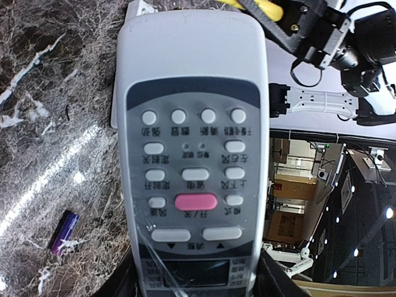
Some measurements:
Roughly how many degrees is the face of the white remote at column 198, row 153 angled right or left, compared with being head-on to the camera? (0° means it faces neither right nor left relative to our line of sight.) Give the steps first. Normal (right, down, forward): (0.03, 0.11, -0.99)
Result: 2° right
